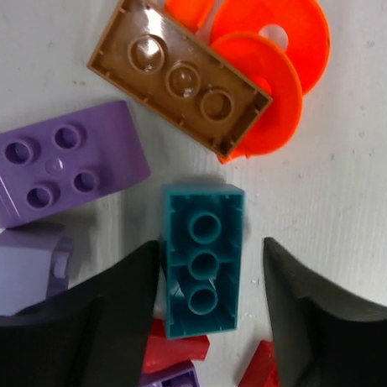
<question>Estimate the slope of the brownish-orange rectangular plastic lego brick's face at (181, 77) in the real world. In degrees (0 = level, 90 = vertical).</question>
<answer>18 deg</answer>
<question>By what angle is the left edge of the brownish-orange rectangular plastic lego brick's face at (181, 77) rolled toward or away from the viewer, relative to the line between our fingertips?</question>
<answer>Toward by 5 deg</answer>
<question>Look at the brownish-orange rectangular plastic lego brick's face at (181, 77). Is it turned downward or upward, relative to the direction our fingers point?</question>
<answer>Up</answer>
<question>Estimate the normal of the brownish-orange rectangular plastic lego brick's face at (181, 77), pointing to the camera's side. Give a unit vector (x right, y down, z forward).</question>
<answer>x=0.02, y=0.43, z=-0.90</answer>
